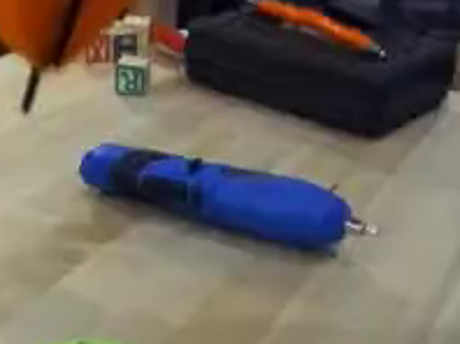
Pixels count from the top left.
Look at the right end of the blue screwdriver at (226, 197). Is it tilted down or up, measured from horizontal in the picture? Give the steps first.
Ends: right (372, 235); left (82, 159)
Result: Down
